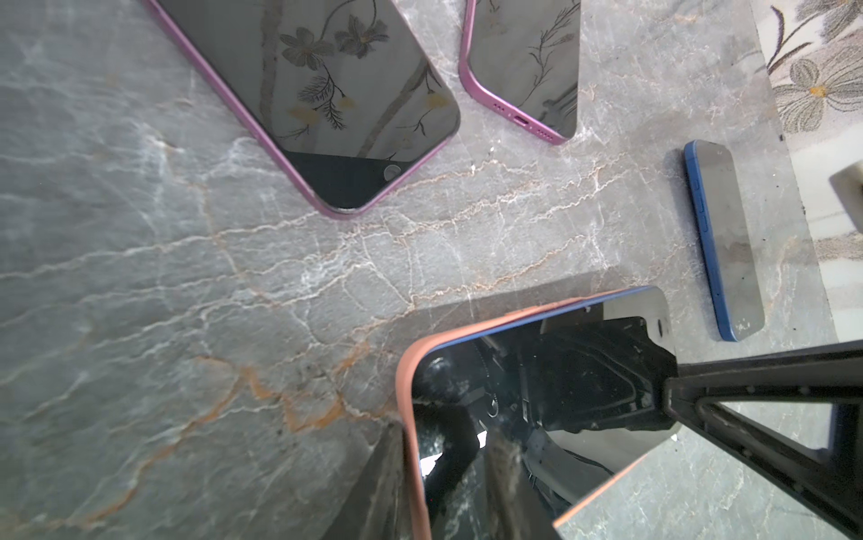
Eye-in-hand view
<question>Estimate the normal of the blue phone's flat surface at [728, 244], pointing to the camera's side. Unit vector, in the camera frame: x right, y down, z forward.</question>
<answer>[0.44, -0.13, -0.89]</answer>
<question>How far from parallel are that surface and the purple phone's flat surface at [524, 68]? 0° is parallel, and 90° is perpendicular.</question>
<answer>1 degree</answer>
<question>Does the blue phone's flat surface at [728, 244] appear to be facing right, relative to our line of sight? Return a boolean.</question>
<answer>true</answer>
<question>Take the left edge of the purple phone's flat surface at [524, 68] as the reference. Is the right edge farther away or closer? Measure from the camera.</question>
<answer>farther away</answer>
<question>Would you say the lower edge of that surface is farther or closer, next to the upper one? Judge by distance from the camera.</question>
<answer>closer</answer>
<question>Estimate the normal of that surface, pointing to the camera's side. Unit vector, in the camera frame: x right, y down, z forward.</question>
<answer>[0.44, -0.14, -0.89]</answer>
